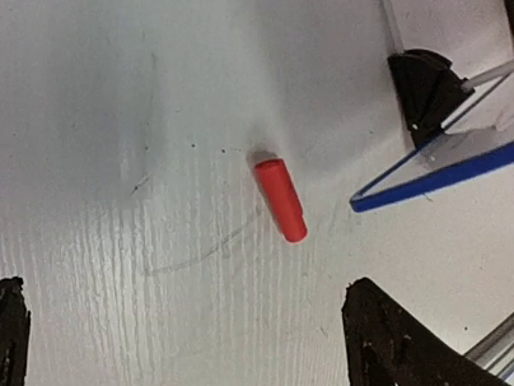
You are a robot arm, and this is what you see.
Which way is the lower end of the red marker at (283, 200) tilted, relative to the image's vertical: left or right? Right.
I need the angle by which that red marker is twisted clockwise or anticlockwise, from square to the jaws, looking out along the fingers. 23° anticlockwise.
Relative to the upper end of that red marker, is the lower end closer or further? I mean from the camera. Further.
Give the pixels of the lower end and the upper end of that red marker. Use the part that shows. (298, 241) and (267, 160)
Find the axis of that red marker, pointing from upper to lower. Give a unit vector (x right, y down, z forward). [0.34, 0.82, 0.46]
